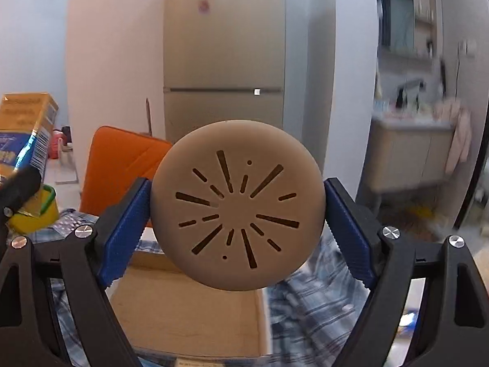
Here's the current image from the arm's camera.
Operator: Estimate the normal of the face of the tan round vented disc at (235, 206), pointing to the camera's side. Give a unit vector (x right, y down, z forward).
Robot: (-0.01, 0.04, -1.00)
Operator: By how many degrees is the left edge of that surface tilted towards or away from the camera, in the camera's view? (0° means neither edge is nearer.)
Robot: 2 deg away.
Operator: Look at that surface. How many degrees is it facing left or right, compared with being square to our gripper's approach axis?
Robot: 3 deg left.
